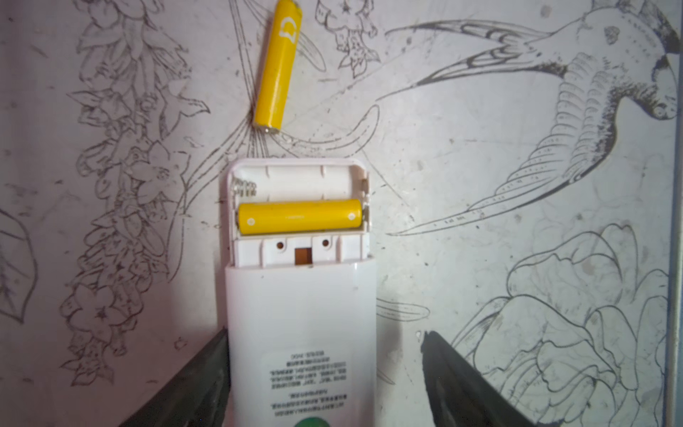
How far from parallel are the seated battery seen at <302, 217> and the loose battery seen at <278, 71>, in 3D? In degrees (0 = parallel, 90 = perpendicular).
74 degrees.
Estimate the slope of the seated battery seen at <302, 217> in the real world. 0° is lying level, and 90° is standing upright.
1 degree.
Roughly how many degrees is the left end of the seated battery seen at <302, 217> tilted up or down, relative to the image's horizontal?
4 degrees down.
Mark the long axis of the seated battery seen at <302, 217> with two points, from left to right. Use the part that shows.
<237, 221> and <362, 213>
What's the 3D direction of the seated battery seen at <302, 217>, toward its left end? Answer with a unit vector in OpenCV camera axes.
x=-0.98, y=0.06, z=-0.20
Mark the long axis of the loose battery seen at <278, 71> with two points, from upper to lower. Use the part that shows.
<292, 0> and <266, 130>
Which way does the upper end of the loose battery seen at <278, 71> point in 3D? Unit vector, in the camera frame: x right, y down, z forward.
x=0.23, y=-0.97, z=-0.05
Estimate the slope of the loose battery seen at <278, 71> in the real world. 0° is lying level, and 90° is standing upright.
1 degree.
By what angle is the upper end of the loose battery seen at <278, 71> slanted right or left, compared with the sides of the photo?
11 degrees right.
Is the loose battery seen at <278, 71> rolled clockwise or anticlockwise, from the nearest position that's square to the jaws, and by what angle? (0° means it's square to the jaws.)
14 degrees clockwise.
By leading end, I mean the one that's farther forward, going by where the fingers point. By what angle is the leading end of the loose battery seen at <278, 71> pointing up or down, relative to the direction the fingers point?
66 degrees up.
